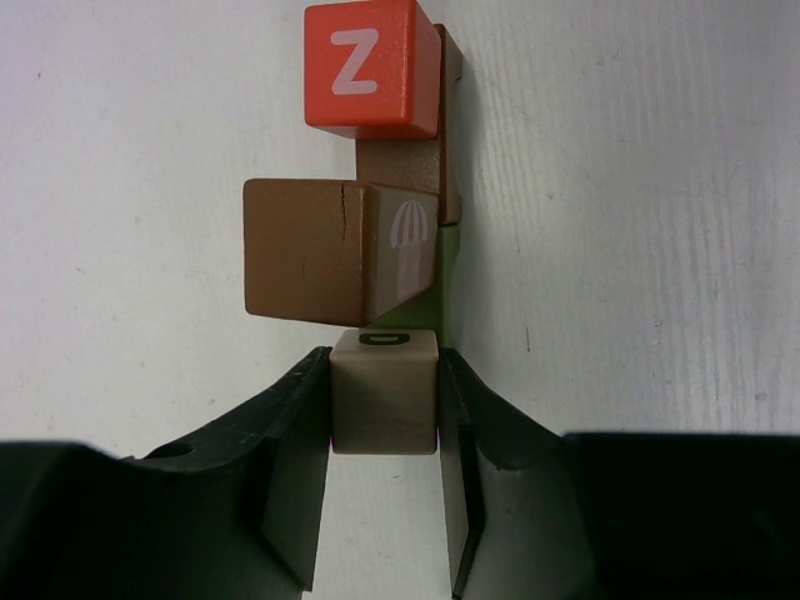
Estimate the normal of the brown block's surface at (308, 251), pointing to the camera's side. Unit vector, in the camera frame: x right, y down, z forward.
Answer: (-0.27, 0.15, -0.95)
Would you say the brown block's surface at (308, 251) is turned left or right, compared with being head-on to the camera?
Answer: Left
